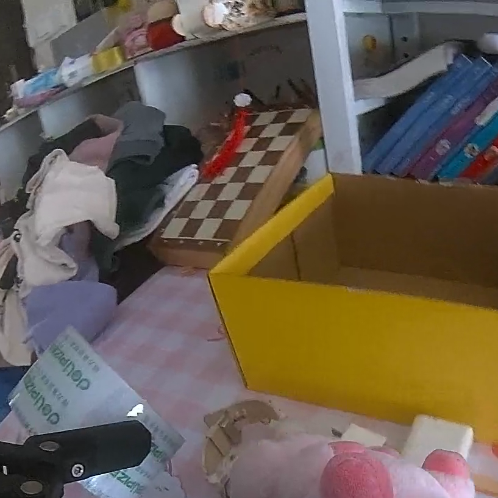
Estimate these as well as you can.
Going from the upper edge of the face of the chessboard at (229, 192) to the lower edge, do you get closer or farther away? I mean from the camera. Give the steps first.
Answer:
Normal (right, down, forward): x=-0.45, y=-0.58, z=-0.67
Result: Closer.
